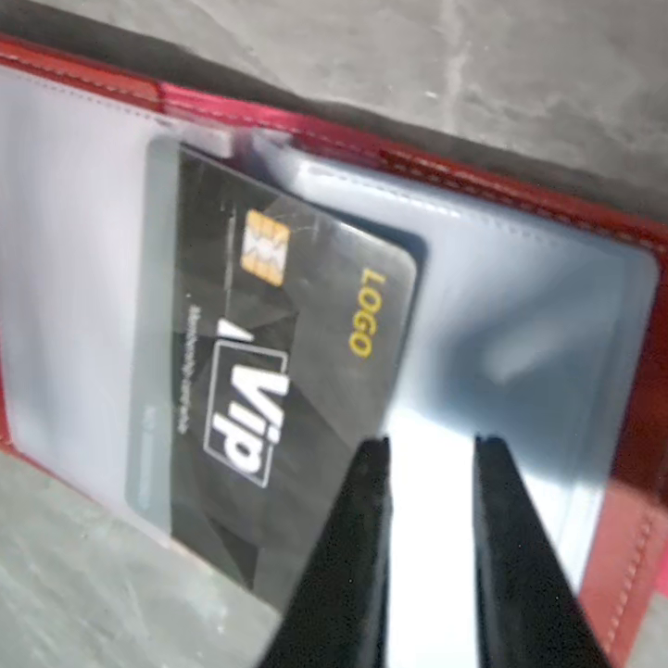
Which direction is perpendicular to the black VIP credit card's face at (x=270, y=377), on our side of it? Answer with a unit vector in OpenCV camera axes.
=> [-0.46, 0.47, -0.76]
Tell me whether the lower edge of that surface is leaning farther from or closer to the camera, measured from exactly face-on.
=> farther from the camera
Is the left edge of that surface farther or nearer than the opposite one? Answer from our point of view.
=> farther
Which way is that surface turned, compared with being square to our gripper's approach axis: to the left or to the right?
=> to the left
